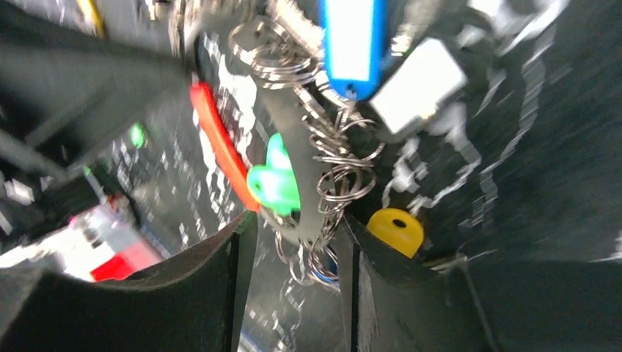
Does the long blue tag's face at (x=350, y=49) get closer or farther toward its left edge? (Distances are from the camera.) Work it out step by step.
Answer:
Normal (right, down, forward): (-0.54, 0.46, -0.71)
Result: Farther.
